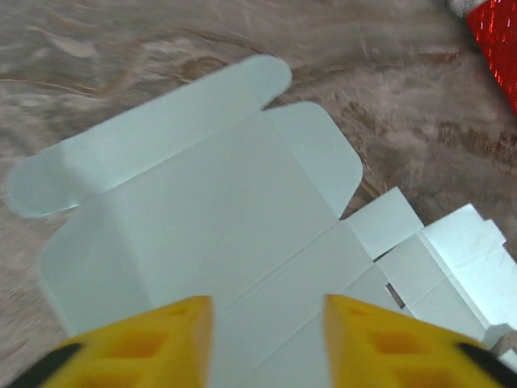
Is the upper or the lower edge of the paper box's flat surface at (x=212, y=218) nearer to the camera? the lower edge
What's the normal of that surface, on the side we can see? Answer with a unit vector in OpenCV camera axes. [0.24, -0.25, -0.94]
